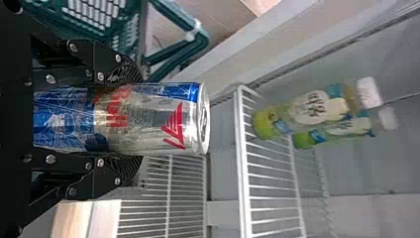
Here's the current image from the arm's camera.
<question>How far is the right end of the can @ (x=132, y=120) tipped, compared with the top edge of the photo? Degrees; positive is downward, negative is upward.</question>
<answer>0</answer>
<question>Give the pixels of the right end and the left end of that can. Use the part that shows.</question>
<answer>(x=210, y=120) and (x=32, y=120)</answer>
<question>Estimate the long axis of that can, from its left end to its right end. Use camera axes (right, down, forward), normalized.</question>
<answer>[1.00, 0.00, -0.06]</answer>
